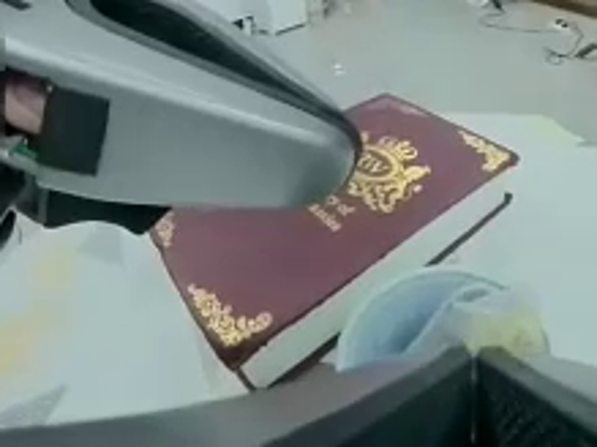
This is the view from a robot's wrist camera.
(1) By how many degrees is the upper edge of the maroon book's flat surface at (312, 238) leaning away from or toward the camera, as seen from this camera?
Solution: 45° away from the camera
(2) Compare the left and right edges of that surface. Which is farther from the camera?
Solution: the left edge
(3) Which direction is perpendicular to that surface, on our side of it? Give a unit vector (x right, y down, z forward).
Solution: (-0.25, -0.71, -0.65)
